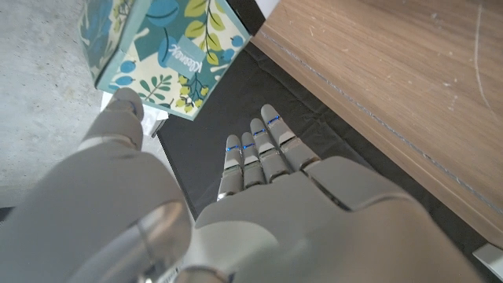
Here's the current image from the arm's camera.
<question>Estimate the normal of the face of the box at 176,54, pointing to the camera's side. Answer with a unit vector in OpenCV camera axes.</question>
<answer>[0.59, 0.69, -0.43]</answer>
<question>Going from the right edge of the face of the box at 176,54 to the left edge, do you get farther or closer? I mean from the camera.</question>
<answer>Closer</answer>
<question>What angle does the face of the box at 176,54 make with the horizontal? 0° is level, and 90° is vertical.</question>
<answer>90 degrees</answer>
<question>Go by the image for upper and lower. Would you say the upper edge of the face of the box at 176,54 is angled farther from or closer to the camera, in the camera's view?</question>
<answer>Closer</answer>
